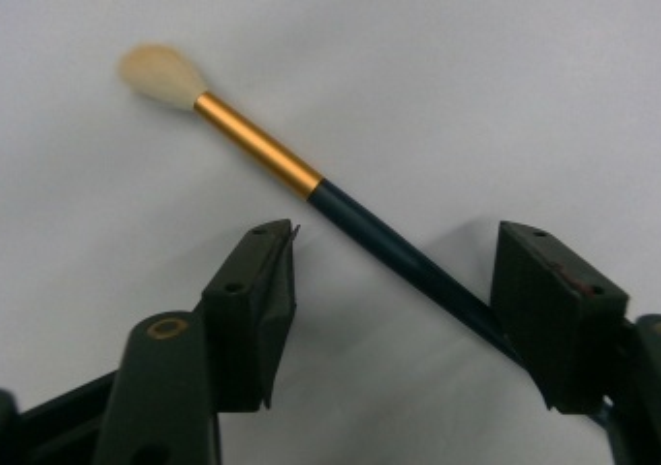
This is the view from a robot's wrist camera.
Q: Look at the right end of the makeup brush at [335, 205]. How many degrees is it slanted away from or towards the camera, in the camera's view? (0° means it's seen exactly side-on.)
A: towards the camera by 5 degrees
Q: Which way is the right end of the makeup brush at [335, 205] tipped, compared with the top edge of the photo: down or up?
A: down
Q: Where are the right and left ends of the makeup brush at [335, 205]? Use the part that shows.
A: [522, 351] and [132, 45]
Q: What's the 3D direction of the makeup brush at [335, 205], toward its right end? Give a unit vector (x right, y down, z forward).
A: [0.79, 0.62, -0.03]
